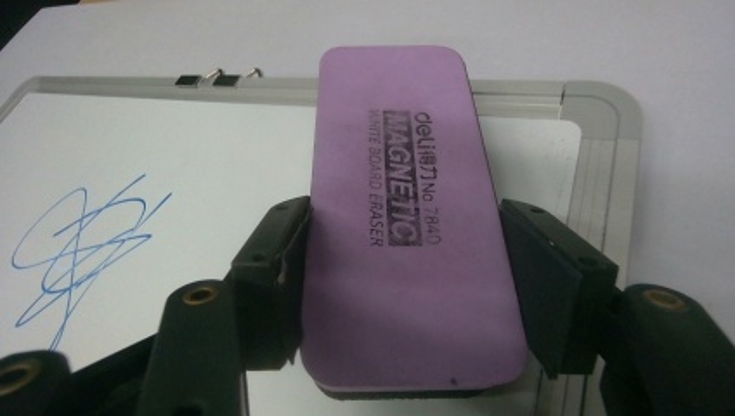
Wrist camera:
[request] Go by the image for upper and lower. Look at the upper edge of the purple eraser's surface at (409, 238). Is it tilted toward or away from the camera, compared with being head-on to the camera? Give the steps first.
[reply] Normal (right, down, forward): [-0.03, -0.48, -0.88]
Result: away from the camera
